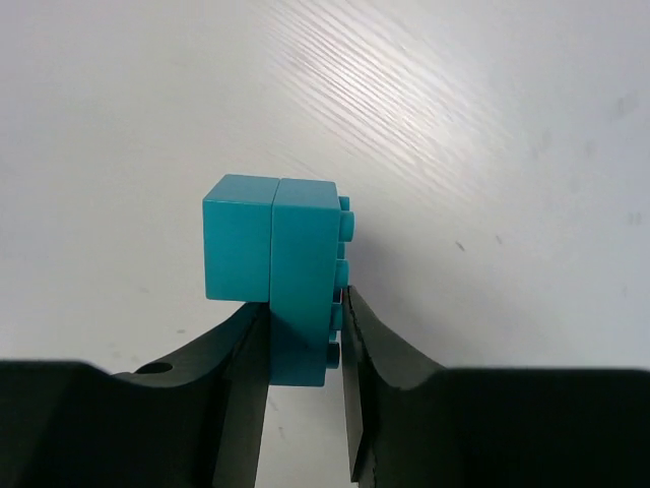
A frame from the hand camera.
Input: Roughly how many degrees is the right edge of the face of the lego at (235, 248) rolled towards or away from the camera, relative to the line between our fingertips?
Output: 3 degrees away.
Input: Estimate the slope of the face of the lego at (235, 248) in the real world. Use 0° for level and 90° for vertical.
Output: 18 degrees.
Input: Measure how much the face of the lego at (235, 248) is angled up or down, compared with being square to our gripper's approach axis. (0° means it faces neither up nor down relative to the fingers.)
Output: 29 degrees up.
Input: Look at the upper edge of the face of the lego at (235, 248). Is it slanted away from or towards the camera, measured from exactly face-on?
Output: Towards.
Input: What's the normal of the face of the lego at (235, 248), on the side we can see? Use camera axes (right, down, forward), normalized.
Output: [0.04, 0.36, -0.93]
